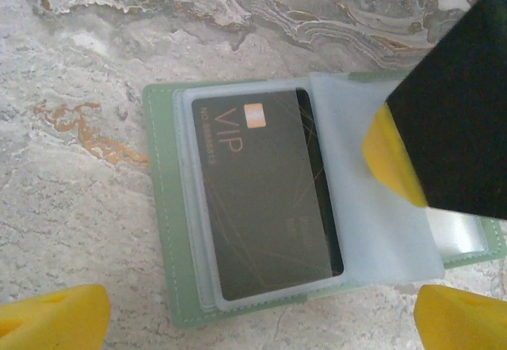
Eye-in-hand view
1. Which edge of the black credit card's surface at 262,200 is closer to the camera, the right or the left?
The left edge.
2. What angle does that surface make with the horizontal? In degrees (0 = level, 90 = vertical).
2 degrees.
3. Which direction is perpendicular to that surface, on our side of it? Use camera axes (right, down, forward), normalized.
(0.16, -0.19, -0.97)
